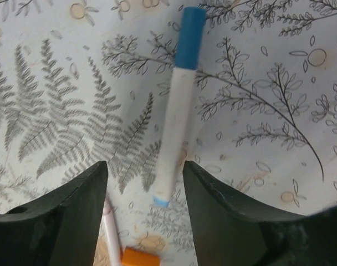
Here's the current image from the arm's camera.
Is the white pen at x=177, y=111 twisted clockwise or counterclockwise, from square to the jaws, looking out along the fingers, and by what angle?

6° clockwise.

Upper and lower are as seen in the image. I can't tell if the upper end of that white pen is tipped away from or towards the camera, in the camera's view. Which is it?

Towards.

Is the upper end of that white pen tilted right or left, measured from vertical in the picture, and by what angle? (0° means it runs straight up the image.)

9° right.

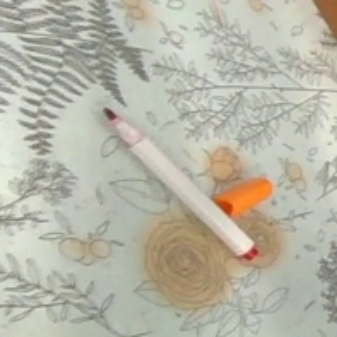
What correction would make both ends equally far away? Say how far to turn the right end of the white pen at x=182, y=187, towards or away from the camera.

Turn it 10° towards the camera.

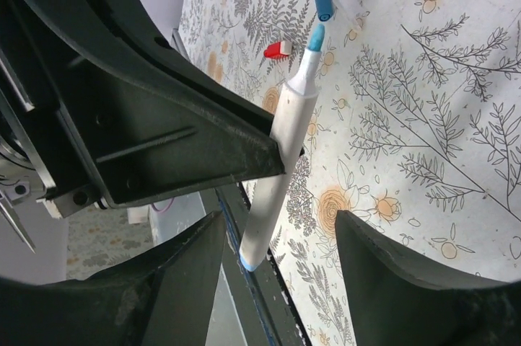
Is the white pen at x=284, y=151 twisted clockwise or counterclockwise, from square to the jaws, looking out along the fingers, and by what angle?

15° clockwise.

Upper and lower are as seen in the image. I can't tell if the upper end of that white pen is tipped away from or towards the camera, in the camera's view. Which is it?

Towards.

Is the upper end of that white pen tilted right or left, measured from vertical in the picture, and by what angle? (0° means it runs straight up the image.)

16° right.

